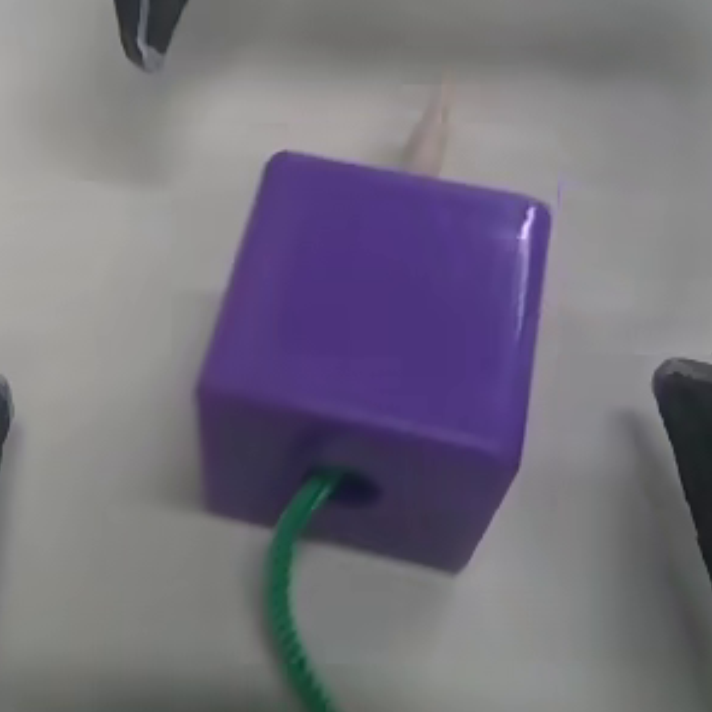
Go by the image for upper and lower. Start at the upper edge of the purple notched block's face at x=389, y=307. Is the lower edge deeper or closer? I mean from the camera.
closer
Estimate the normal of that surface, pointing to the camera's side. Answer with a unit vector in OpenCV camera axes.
[0.05, -0.52, -0.85]
